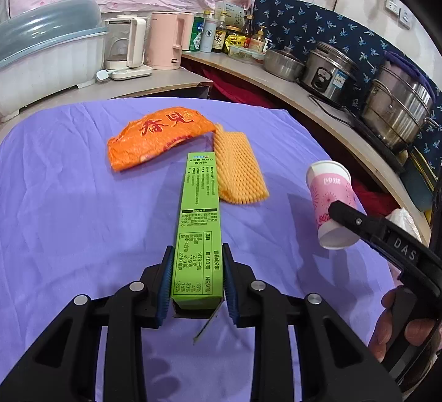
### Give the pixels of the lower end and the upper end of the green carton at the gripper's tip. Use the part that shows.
[195, 312] and [203, 151]

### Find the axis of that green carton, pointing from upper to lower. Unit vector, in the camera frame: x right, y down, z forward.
x=0.05, y=0.67, z=-0.74

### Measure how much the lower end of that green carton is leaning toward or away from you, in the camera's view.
toward by 47°

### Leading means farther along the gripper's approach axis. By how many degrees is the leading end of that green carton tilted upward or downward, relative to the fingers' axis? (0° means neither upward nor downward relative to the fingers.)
up by 27°

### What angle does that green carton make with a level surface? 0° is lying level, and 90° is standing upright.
10°

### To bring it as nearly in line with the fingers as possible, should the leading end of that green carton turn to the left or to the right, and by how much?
turn it left by 3°

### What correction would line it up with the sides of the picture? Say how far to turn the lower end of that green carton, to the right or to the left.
turn it right by 3°

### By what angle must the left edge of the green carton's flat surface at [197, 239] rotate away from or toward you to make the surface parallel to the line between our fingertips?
turn it toward me by 7°

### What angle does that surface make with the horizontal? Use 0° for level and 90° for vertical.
20°

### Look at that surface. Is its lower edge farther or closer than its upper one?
closer

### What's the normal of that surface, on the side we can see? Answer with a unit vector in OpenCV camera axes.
x=-0.01, y=-0.74, z=-0.68

